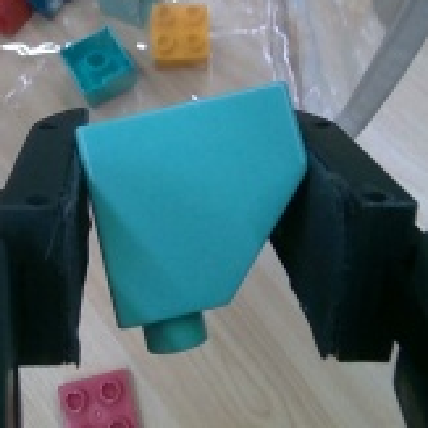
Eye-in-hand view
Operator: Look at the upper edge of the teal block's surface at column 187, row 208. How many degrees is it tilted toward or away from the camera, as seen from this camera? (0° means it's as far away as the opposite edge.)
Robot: 2 degrees toward
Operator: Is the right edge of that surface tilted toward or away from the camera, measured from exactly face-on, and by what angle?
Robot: 5 degrees away
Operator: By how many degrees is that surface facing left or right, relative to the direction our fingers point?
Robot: 1 degree left
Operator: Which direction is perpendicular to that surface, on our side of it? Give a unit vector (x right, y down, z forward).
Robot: (0.13, 0.04, -0.99)
